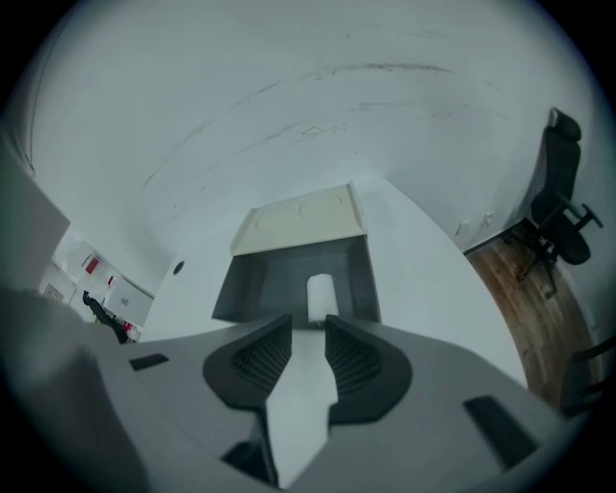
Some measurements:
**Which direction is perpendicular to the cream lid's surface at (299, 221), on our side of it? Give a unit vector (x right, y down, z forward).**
[-0.34, -0.62, -0.71]

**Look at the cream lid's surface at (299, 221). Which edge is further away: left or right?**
Left.

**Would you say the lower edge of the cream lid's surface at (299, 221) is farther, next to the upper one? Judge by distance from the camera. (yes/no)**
No.

